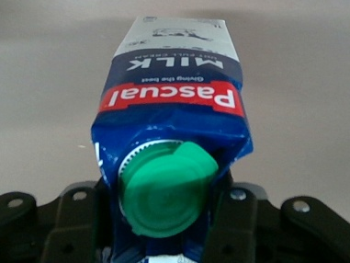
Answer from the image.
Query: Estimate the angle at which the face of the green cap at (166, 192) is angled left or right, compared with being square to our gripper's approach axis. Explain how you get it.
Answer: Normal (right, down, forward): (0.08, 0.35, -0.93)
Fingers: (0.05, -0.32, 0.95)
Result: 7° right
